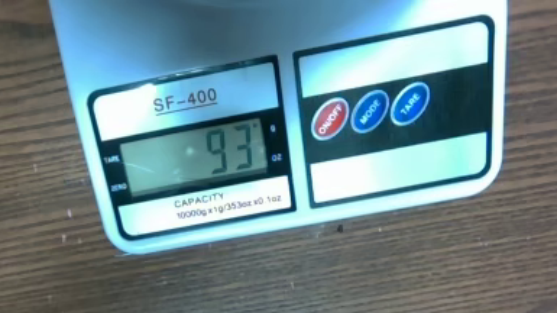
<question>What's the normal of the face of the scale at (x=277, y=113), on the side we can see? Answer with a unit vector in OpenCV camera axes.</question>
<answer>[0.15, 0.12, -0.98]</answer>
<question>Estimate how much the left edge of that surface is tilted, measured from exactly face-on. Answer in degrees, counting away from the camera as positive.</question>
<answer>-8</answer>
